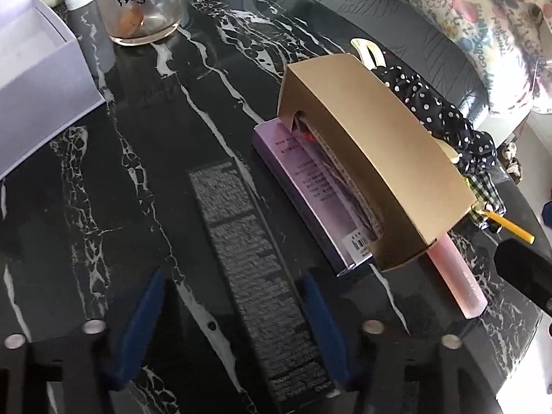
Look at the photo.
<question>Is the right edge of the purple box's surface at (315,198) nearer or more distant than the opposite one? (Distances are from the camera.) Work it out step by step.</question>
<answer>Normal (right, down, forward): x=0.08, y=-0.41, z=-0.91
Result: More distant.</answer>
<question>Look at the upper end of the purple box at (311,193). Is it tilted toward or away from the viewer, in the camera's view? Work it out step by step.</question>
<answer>Ends: upper (259,123); lower (359,265)
Axis, lower to upper (right, down, forward): x=-0.51, y=-0.80, z=0.32
Result: Away from the viewer.</answer>
